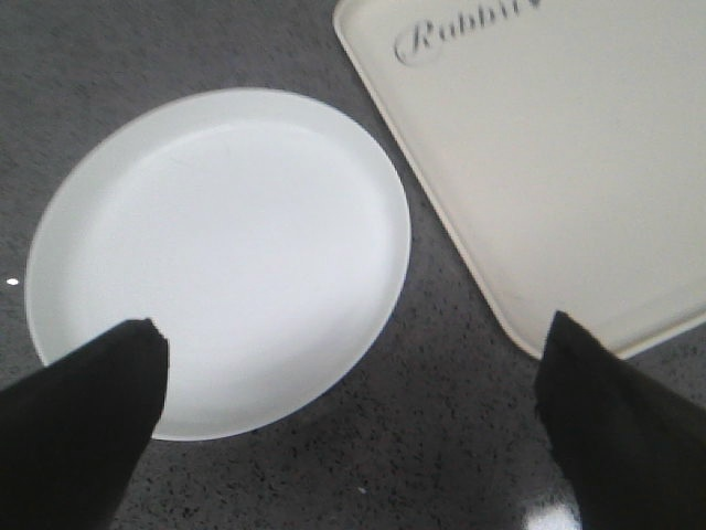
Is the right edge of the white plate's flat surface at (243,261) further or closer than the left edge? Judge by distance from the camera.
Closer
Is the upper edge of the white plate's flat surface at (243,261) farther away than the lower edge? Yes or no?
Yes
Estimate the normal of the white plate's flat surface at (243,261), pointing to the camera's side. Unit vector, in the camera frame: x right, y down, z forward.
x=-0.09, y=-0.40, z=-0.91
